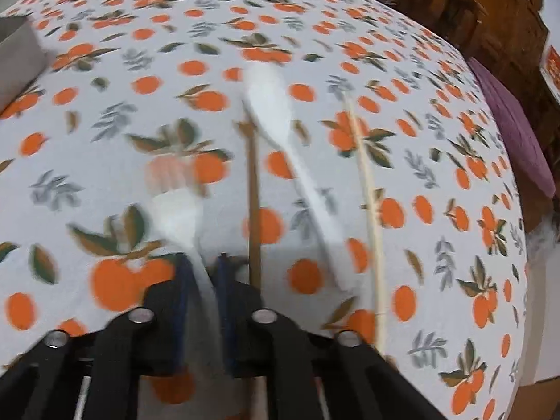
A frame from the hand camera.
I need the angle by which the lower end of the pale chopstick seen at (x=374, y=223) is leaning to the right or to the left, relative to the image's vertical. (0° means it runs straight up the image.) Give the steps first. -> Ends: lower (x=378, y=357); upper (x=343, y=92)
Result: to the right by 7 degrees
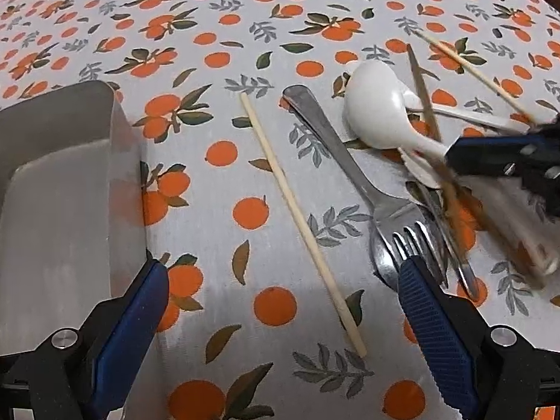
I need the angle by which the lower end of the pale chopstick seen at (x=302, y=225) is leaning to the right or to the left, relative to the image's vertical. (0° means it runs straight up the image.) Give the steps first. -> Ends: lower (x=364, y=356); upper (x=240, y=92)
Result: to the right by 25 degrees
